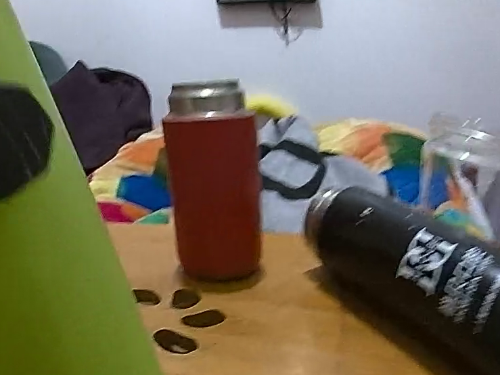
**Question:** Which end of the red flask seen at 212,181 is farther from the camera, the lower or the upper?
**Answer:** The lower end

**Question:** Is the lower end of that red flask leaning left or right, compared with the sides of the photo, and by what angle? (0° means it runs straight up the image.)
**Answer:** Right by 4 degrees

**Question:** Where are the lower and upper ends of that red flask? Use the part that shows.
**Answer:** 217,282 and 204,80

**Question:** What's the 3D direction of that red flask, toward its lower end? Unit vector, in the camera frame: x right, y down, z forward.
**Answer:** [0.01, 0.97, 0.25]

